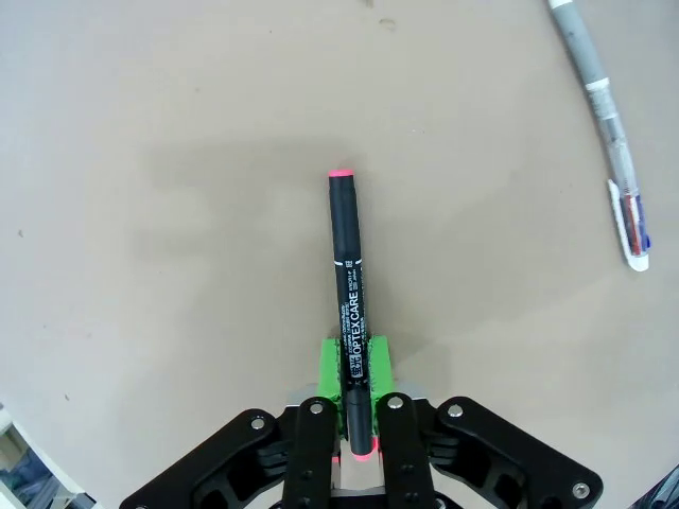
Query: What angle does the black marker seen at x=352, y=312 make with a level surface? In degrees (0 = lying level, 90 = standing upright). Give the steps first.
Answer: Ends: lower x=362, y=455; upper x=340, y=169
Axis, upper to lower (right, down, forward): [0.08, 0.99, 0.08]
Up: [0.01, 0.26, -0.97]
Result: 10 deg.
